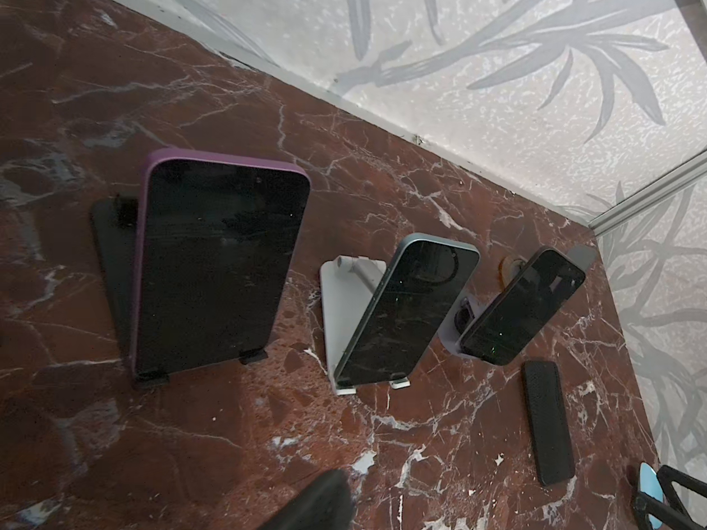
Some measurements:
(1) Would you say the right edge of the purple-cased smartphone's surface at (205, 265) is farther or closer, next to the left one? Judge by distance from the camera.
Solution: Farther.
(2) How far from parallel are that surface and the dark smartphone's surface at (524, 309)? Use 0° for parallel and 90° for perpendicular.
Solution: 27°.
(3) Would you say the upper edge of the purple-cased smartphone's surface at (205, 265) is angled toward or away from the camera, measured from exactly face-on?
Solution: Toward the camera.
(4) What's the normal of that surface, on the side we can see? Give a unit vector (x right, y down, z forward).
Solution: (0.41, 0.65, -0.64)
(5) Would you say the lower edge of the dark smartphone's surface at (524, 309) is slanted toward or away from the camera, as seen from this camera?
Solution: Away from the camera.
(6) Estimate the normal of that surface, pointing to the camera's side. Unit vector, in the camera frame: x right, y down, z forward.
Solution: (-0.02, 0.57, -0.82)
